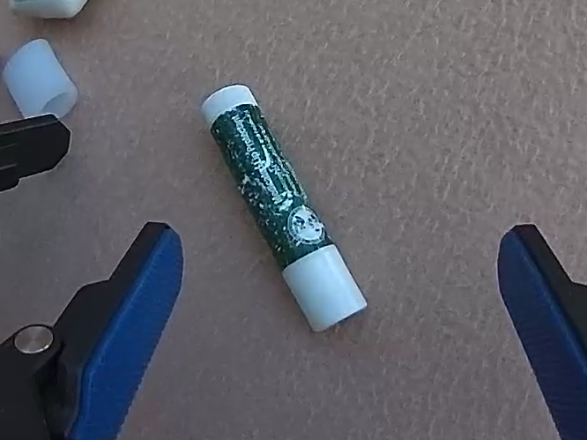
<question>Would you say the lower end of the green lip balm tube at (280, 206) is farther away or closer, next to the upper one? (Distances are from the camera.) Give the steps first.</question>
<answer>Ends: lower (341, 321); upper (222, 88)
Axis, upper to lower (right, down, forward): x=0.44, y=0.87, z=-0.21
Result: Closer.</answer>
